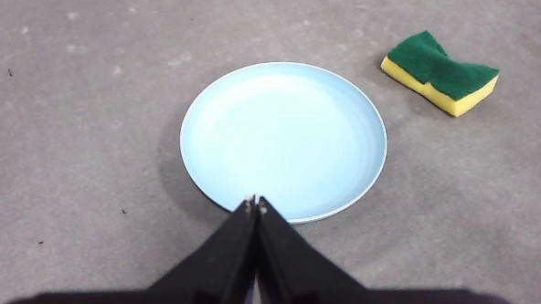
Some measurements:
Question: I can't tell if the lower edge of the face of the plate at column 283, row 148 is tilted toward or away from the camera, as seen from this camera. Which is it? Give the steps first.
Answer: Normal (right, down, forward): x=-0.01, y=-0.57, z=-0.82
Result: Toward

